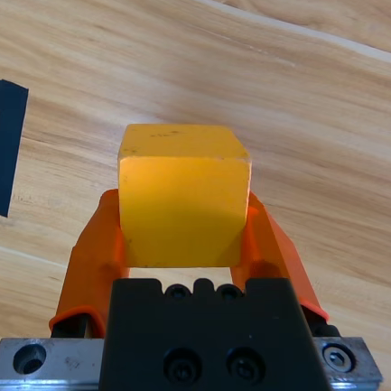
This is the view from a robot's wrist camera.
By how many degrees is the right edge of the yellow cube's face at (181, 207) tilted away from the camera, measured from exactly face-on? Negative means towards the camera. 3
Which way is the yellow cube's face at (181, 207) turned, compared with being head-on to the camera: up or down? Down.
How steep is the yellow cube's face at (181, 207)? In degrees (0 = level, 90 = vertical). 5°.
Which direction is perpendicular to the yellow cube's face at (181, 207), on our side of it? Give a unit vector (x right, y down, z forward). (0.08, 0.40, -0.91)
